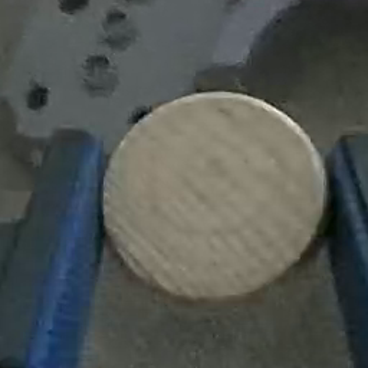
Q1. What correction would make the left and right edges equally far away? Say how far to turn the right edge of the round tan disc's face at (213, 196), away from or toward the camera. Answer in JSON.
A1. {"turn": "away", "degrees": 5}

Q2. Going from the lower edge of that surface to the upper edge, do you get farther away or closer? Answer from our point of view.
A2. farther away

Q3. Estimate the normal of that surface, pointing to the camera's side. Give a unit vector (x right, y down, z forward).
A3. x=-0.12, y=-0.37, z=-0.92

